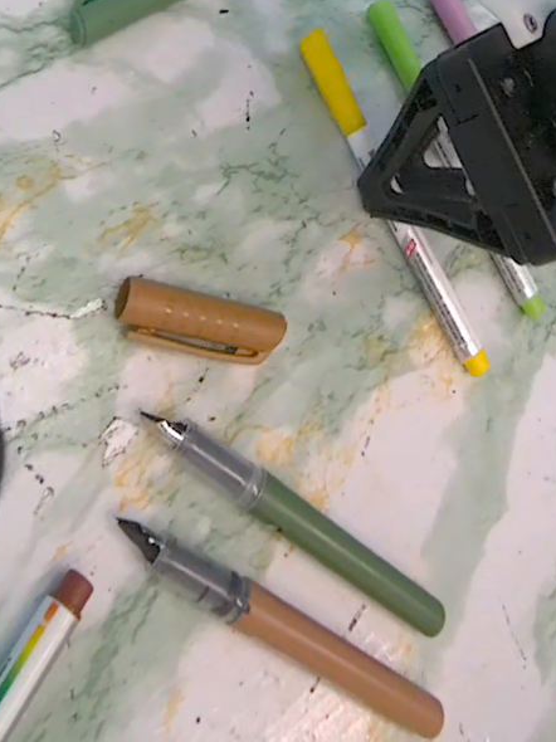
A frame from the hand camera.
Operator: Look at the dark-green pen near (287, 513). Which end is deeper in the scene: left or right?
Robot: Right
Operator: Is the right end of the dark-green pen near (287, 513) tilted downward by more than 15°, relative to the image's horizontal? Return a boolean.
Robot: True
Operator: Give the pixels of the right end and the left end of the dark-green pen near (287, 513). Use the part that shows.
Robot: (443, 627) and (145, 409)
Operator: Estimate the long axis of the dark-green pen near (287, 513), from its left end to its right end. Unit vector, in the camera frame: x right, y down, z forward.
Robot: [0.78, 0.51, 0.36]
